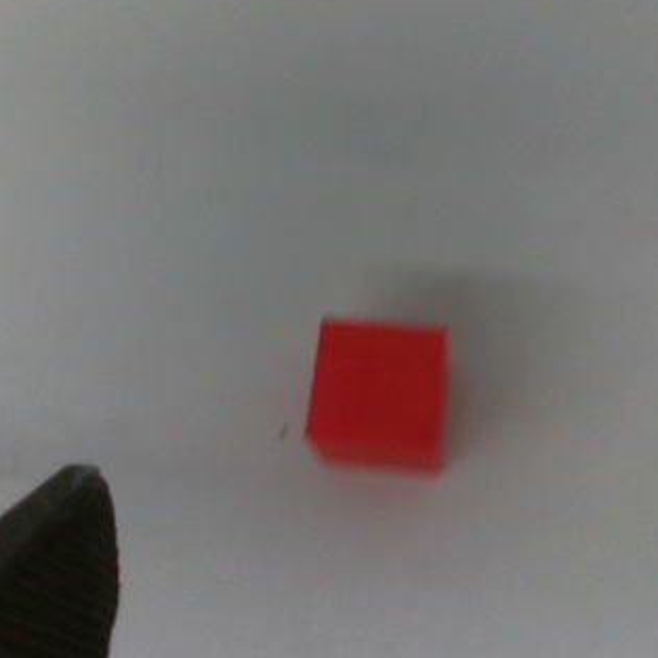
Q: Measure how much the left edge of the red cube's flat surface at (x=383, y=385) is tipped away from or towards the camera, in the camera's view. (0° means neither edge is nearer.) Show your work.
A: Normal (right, down, forward): (-0.10, -0.36, -0.93)
Result: 3 degrees away
